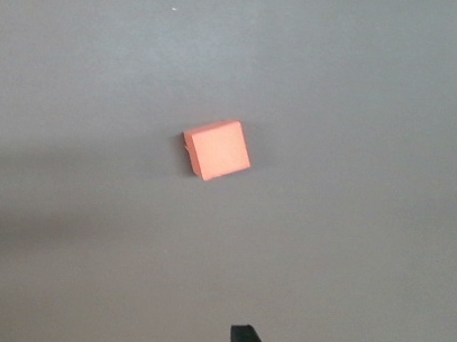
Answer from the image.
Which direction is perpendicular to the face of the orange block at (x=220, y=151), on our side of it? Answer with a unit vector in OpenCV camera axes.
[0.26, 0.18, -0.95]
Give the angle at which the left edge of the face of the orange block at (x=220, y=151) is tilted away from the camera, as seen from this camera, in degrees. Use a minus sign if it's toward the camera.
-14
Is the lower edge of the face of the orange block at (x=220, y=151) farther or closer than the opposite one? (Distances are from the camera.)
Farther
